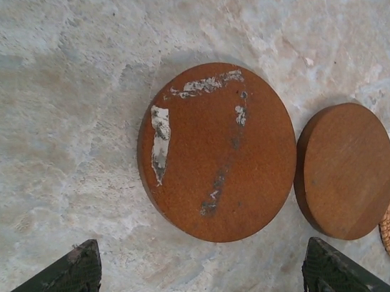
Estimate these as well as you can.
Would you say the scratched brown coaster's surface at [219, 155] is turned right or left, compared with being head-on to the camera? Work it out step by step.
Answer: Normal (right, down, forward): x=0.41, y=-0.04, z=-0.91
Result: right
